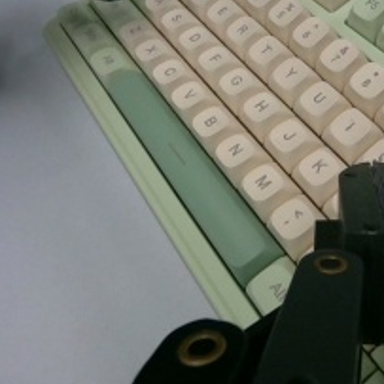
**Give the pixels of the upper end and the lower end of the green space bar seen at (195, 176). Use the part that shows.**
(120, 70) and (263, 272)

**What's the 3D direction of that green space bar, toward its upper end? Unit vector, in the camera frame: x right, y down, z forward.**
[-0.44, -0.68, 0.59]

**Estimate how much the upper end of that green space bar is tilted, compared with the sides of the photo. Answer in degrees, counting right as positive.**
-35

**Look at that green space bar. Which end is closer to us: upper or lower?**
lower

